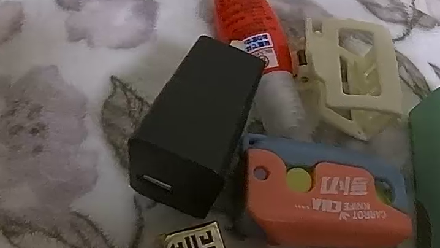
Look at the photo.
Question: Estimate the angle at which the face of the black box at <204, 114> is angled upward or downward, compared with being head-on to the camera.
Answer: Up by 34 deg

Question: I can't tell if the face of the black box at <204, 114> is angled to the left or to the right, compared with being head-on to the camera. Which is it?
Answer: Right

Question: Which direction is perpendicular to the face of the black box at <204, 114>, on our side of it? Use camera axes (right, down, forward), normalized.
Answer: [0.22, -0.53, -0.82]

